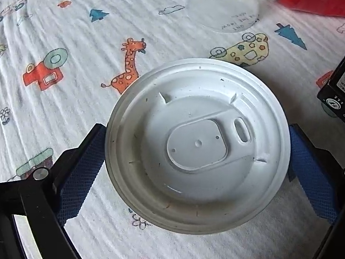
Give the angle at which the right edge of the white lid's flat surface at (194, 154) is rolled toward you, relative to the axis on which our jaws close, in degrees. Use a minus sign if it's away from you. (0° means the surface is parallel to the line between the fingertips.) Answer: 3
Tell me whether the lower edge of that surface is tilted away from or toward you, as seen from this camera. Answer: toward me
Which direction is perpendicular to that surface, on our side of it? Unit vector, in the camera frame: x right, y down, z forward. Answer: [-0.13, -0.28, -0.95]
